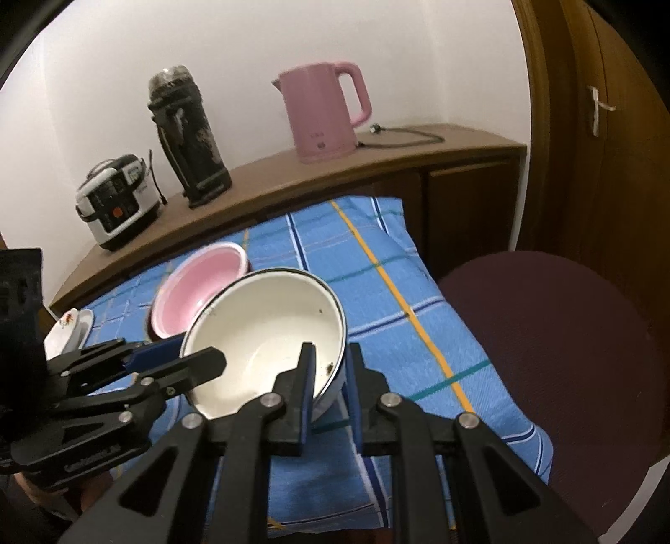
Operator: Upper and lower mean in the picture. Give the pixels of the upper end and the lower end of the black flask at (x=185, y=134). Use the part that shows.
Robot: (x=161, y=70) and (x=214, y=198)
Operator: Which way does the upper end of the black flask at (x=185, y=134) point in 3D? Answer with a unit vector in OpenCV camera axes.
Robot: x=-0.22, y=-0.75, z=-0.63
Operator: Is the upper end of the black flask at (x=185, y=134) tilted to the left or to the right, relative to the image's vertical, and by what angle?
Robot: Left by 22°
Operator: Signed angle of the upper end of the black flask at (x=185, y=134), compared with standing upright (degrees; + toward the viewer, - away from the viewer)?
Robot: 0
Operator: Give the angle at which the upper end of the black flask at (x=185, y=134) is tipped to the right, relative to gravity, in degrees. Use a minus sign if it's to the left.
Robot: -2
